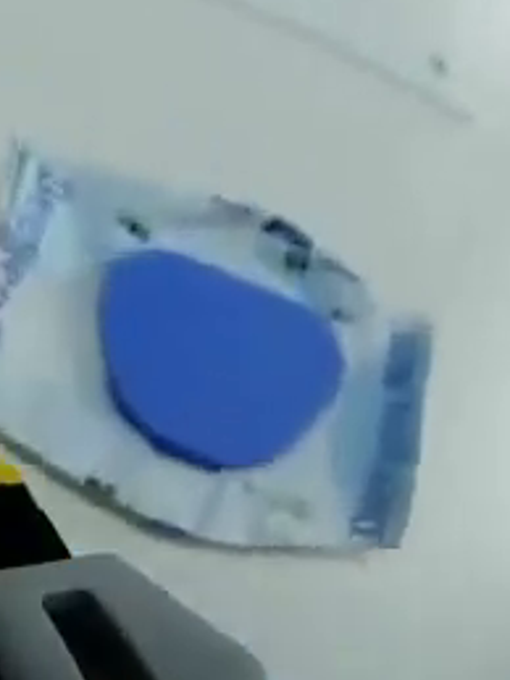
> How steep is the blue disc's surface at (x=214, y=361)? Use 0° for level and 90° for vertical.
2°
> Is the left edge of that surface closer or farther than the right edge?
closer
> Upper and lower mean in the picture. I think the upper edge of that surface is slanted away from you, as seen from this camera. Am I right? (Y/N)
Y
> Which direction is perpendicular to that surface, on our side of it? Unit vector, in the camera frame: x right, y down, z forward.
x=0.45, y=-0.24, z=-0.86
